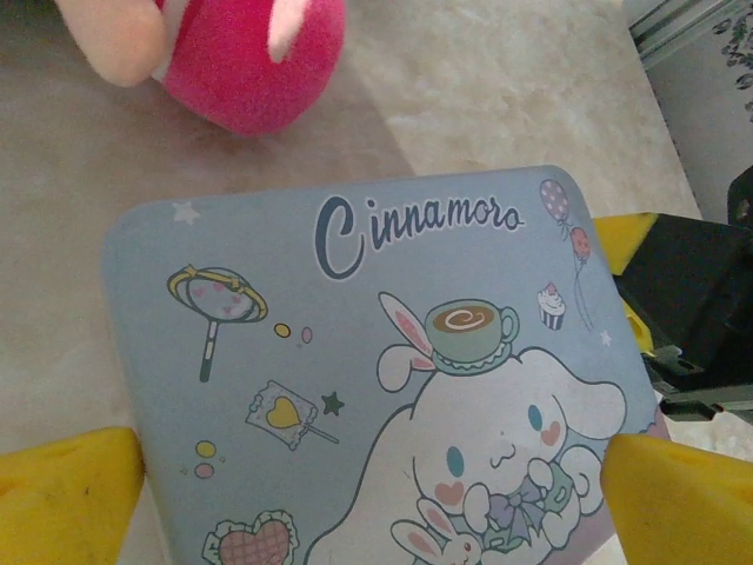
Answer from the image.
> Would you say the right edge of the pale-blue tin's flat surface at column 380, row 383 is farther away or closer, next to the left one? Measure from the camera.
Farther away.
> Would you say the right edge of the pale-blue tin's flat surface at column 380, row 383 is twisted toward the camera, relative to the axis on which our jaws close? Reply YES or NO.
NO
